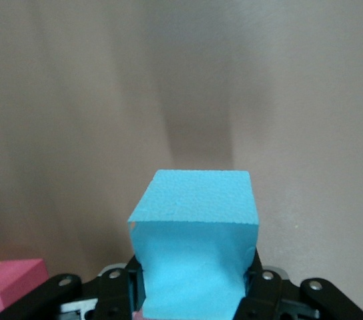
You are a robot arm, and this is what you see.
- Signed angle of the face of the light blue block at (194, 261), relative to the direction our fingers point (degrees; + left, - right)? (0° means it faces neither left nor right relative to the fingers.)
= 2
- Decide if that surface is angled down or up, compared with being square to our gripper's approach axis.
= down
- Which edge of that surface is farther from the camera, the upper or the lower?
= the lower edge
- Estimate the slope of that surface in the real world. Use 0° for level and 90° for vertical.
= 8 deg
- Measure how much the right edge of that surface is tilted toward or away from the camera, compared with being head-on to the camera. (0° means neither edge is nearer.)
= toward the camera by 8 deg
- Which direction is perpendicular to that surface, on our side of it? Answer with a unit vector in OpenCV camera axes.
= x=-0.16, y=0.30, z=-0.94
